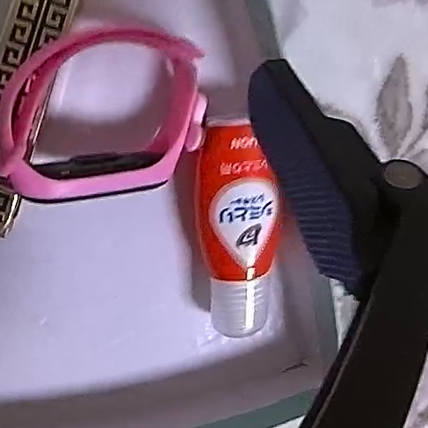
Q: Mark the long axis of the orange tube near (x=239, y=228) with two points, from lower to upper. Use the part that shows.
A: (x=243, y=336) and (x=230, y=118)
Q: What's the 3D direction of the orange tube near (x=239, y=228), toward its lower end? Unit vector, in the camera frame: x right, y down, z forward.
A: [0.09, 0.95, 0.31]
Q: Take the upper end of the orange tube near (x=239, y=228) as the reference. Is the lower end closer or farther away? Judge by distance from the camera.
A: Farther away
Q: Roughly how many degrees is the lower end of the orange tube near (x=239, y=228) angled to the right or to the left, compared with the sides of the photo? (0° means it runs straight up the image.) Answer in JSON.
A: {"direction": "right", "degrees": 3}
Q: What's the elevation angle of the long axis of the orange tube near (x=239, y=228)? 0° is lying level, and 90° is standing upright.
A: 3 deg
